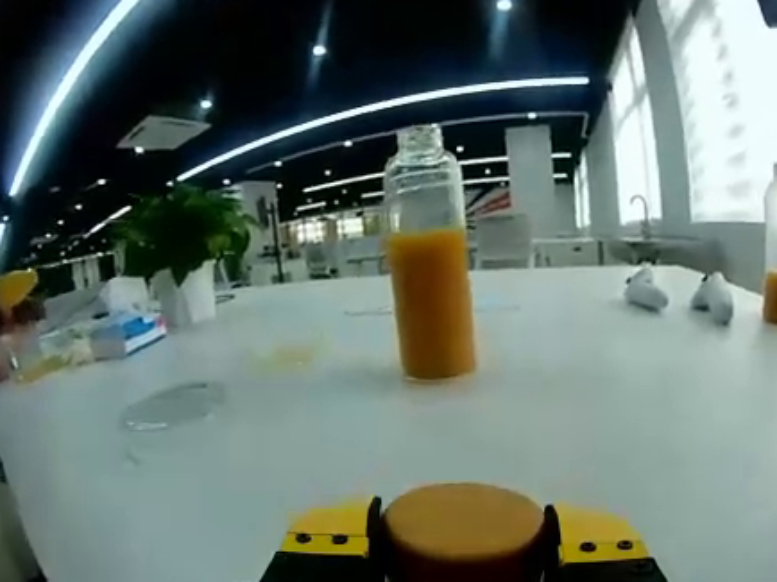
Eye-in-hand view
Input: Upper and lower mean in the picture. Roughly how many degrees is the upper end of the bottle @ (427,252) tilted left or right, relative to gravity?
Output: 1 degree left
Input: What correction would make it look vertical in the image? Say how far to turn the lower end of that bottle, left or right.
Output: turn it 5 degrees left
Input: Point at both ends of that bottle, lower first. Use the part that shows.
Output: (440,379) and (418,126)
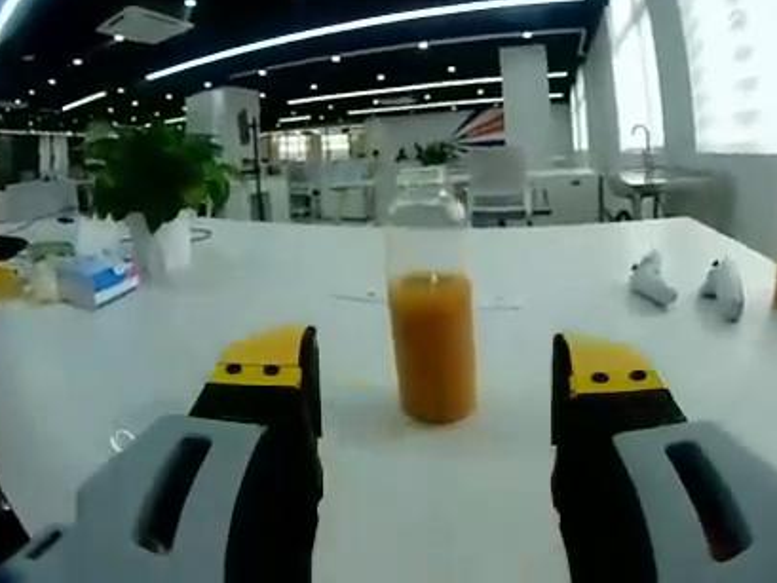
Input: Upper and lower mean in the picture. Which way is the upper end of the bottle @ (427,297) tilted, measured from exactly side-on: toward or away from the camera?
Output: toward the camera
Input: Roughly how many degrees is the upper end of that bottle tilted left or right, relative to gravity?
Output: 2 degrees left
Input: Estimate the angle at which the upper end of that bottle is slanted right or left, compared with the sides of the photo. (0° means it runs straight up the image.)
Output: 6 degrees left
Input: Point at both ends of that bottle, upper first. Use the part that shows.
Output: (415,169) and (441,423)
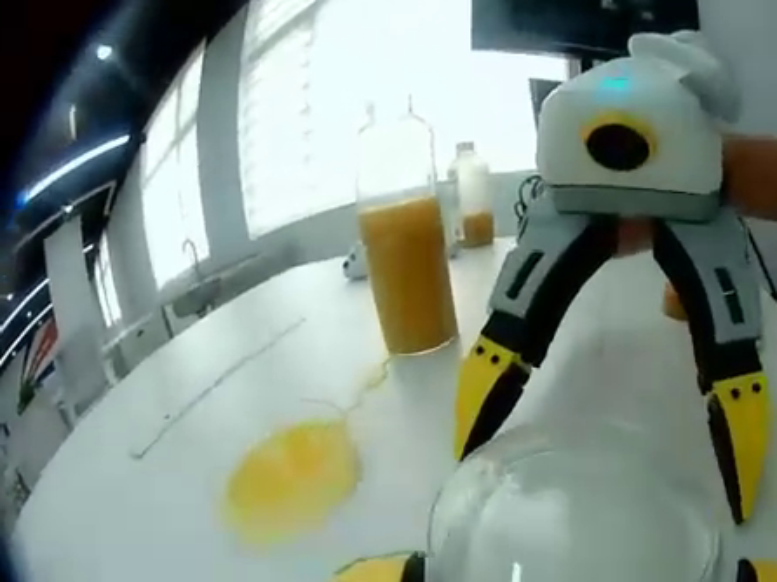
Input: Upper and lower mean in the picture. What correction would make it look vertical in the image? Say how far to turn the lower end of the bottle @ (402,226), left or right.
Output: turn it 6 degrees left
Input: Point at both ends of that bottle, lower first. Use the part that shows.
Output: (422,352) and (395,102)
